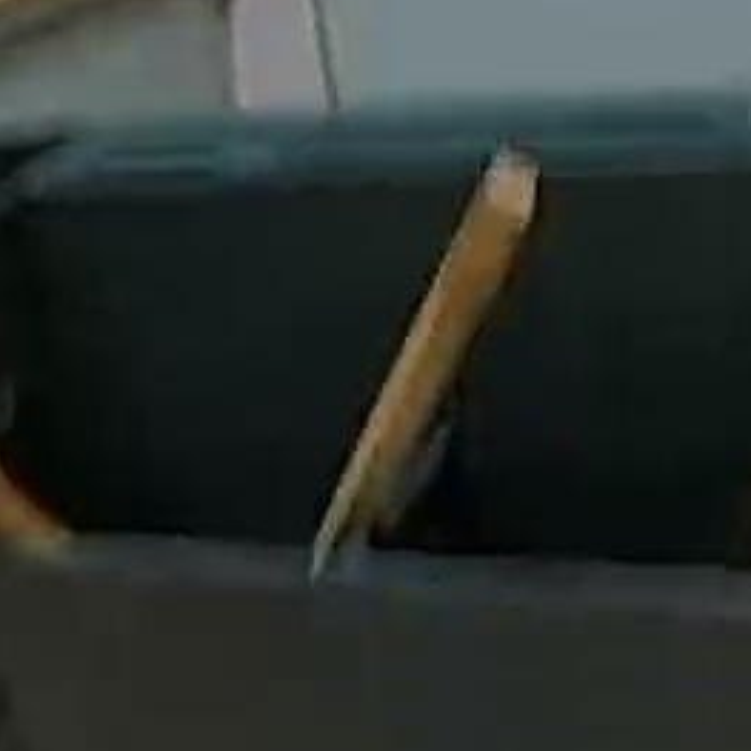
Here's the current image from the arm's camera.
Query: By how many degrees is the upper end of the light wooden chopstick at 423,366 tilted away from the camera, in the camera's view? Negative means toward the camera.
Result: -46
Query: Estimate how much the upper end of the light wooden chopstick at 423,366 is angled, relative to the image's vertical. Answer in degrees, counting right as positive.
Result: 27
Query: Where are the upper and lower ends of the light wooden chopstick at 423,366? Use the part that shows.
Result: 530,159 and 320,576
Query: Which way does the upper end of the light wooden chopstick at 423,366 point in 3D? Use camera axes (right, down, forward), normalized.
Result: (0.30, -0.63, -0.72)
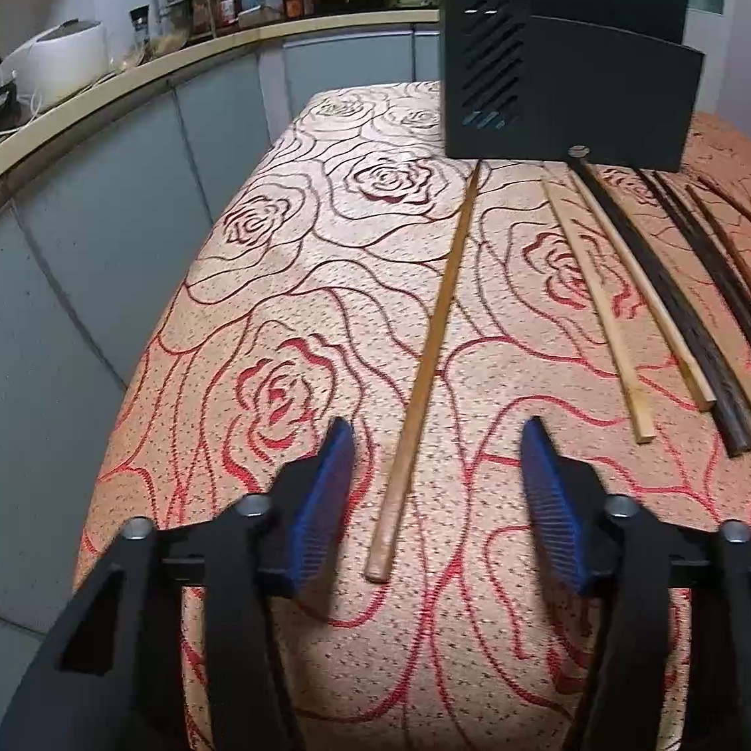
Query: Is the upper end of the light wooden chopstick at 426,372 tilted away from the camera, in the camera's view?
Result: yes
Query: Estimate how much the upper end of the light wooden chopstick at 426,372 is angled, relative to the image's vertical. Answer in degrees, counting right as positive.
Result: 14
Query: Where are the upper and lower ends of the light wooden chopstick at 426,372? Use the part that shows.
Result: 478,160 and 373,582
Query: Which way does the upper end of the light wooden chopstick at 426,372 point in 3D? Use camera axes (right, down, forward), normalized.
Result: (0.27, -0.78, 0.57)
